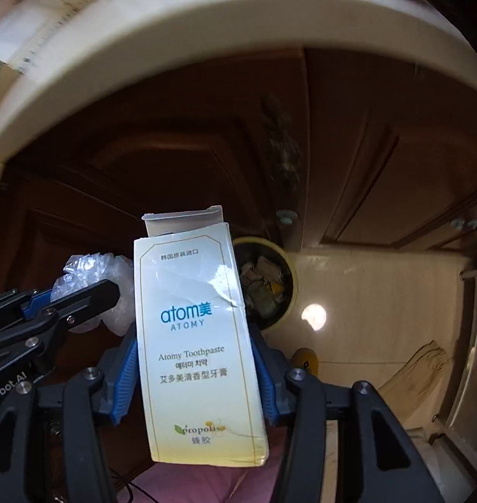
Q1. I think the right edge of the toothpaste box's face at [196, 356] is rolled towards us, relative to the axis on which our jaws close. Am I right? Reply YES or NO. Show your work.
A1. Normal (right, down, forward): (-0.04, -0.50, -0.86)
Line between the fingertips: (0.98, 0.01, 0.19)
Result: YES

